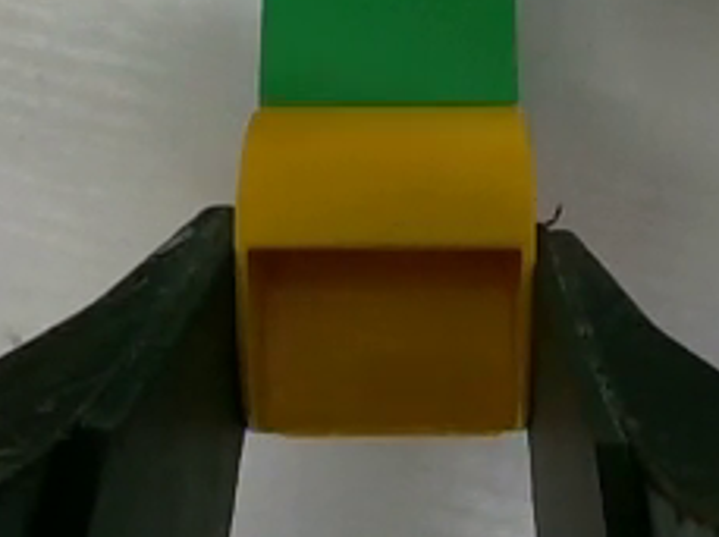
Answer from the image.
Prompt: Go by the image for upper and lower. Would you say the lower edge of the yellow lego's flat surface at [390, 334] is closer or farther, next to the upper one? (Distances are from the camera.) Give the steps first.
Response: Normal (right, down, forward): [-0.03, 0.13, -0.99]
Result: farther

